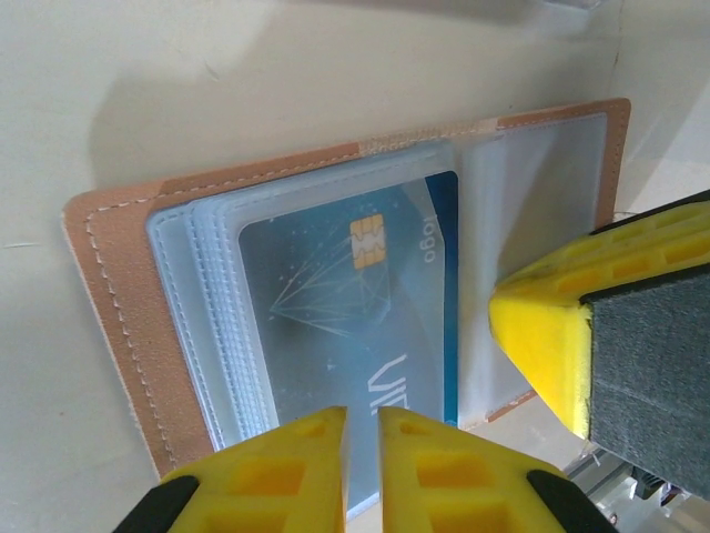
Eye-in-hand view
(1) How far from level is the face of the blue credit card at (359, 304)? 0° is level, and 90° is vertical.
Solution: 0 degrees.
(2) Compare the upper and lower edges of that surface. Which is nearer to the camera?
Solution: The upper edge.
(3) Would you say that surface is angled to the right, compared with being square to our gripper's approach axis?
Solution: Yes.
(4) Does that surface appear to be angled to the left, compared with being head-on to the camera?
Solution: No.
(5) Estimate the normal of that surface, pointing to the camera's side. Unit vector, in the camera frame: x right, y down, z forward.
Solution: x=0.52, y=0.30, z=-0.80
